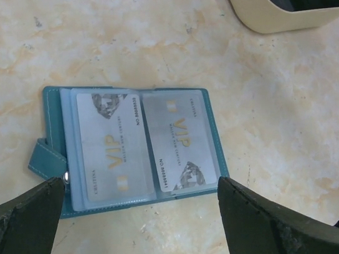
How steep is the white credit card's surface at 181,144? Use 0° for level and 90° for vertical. 4 degrees
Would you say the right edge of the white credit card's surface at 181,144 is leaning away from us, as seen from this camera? yes
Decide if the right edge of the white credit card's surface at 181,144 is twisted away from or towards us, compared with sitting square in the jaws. away from us
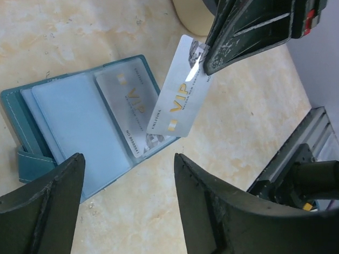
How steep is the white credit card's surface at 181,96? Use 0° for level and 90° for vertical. 38 degrees
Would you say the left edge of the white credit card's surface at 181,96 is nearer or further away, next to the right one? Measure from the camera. nearer
